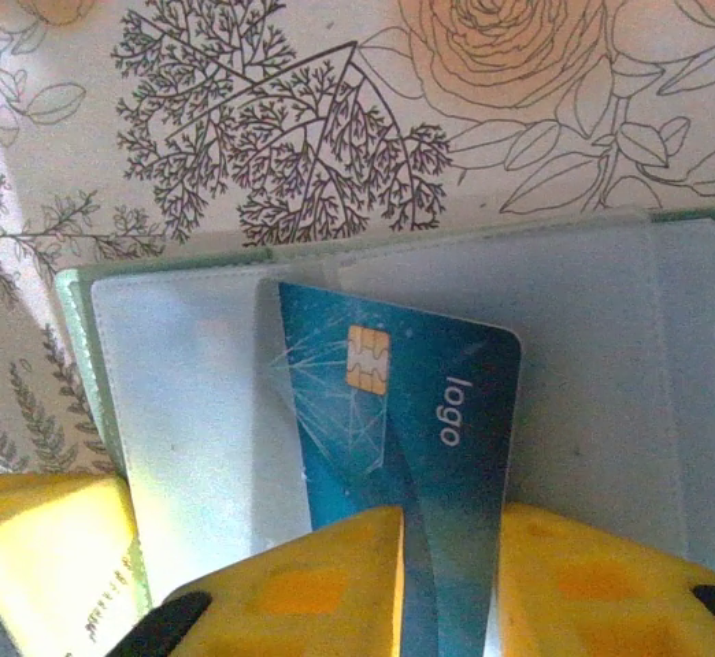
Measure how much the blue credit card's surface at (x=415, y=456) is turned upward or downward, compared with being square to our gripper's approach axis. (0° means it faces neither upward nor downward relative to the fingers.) 13° up
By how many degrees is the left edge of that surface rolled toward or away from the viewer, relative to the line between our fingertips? 25° away
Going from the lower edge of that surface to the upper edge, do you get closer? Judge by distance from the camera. Yes
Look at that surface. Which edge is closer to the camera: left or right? Right
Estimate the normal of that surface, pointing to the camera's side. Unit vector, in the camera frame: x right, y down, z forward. x=-0.55, y=0.19, z=-0.81
